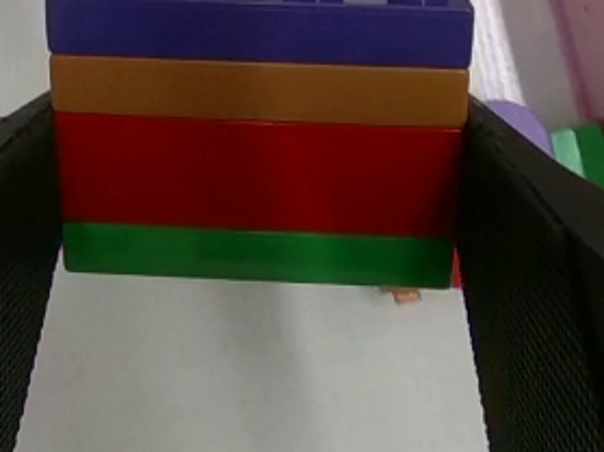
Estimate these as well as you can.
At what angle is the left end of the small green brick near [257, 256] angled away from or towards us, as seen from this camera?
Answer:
away from us by 3°
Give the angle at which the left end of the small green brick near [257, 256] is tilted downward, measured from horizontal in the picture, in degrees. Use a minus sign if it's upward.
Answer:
-3
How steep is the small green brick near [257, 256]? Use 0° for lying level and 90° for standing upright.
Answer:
3°
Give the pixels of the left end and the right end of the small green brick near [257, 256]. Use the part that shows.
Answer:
[62, 245] and [451, 267]
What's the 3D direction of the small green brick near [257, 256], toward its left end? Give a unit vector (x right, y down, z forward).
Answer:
[-1.00, -0.05, 0.01]
